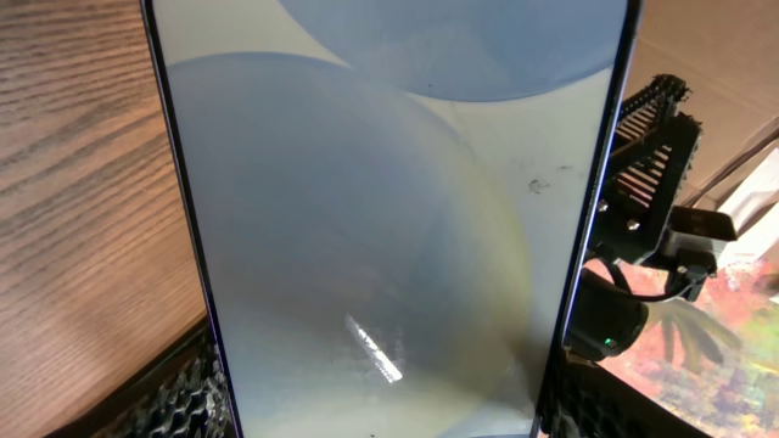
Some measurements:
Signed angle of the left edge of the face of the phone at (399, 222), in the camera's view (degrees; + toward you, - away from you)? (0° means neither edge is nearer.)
0
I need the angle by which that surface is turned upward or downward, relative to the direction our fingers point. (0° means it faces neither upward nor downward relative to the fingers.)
2° upward
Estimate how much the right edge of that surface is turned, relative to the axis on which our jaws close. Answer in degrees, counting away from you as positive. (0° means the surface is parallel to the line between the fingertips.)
-1
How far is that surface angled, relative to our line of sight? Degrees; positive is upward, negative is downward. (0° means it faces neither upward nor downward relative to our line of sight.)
-24
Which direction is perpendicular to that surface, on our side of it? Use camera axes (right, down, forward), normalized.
(-0.02, 0.40, -0.91)
